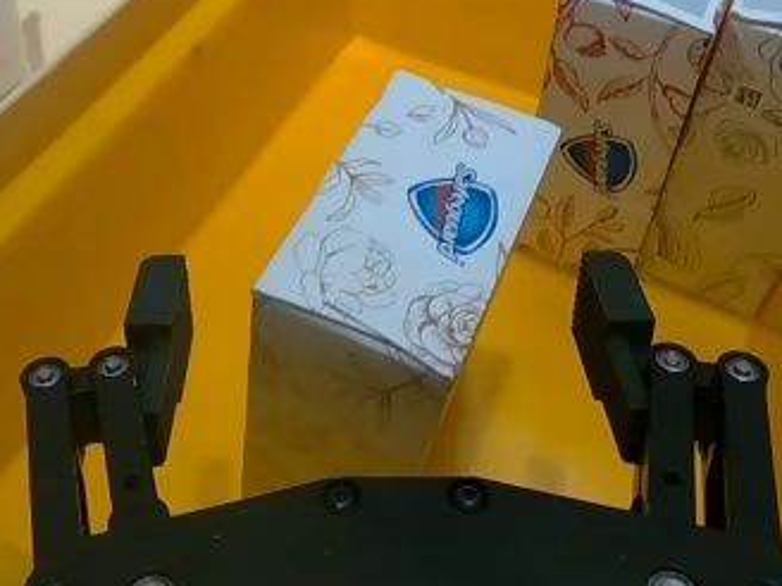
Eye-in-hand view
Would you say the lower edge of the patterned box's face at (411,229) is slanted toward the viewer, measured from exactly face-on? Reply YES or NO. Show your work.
Normal (right, down, forward): (0.11, -0.55, -0.83)
Result: YES
